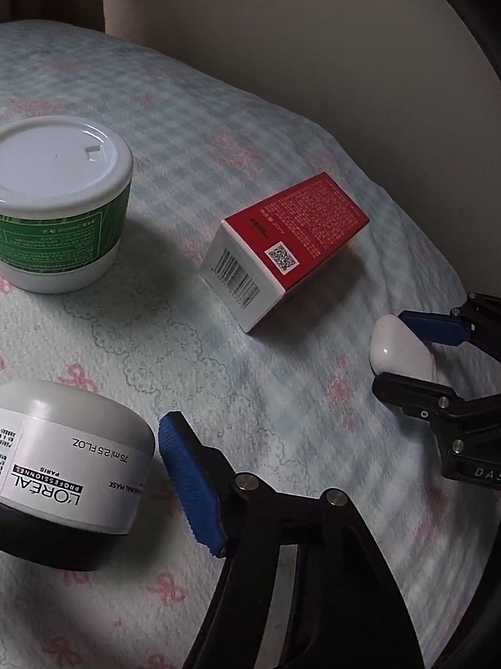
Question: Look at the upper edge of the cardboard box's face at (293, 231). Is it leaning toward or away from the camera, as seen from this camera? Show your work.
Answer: Normal (right, down, forward): [0.45, -0.37, -0.81]
Result: away from the camera

